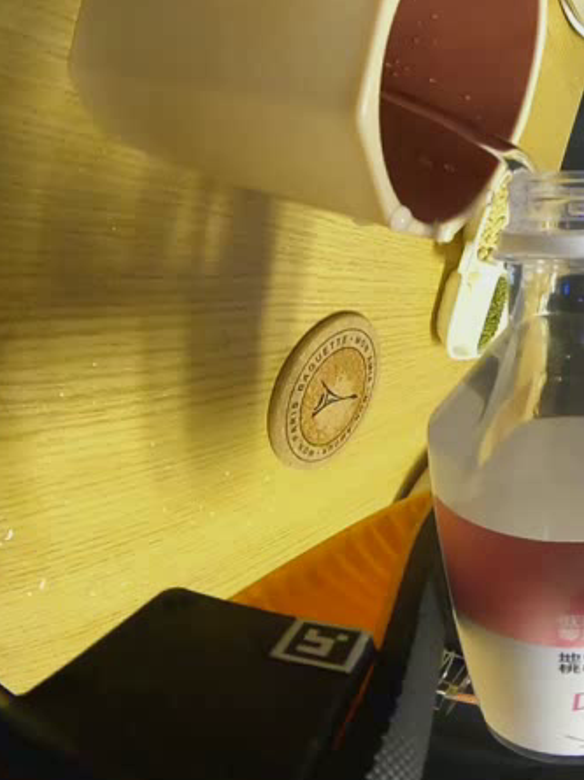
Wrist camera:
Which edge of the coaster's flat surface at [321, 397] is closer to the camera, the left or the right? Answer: the left edge
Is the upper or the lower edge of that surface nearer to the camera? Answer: the upper edge
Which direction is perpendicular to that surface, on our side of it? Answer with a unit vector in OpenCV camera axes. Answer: x=0.76, y=0.30, z=-0.58
